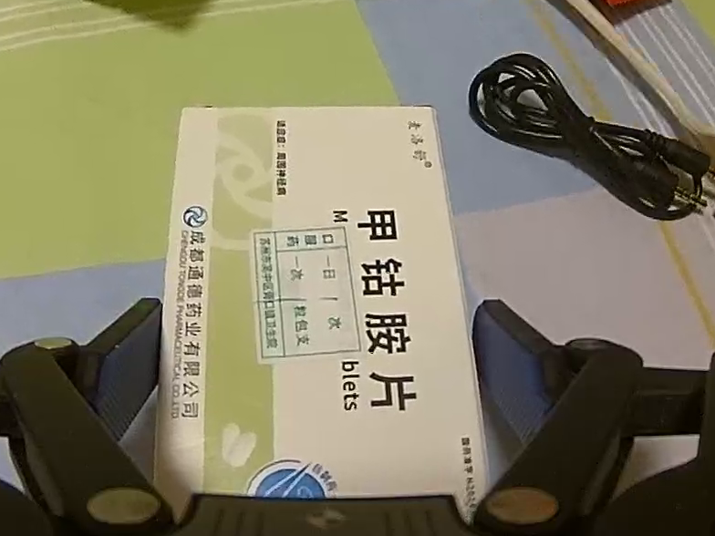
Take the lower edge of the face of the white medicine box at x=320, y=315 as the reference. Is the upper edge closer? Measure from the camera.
No

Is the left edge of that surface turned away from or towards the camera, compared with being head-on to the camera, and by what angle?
0 degrees

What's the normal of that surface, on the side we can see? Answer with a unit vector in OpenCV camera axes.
[0.05, -0.43, -0.90]

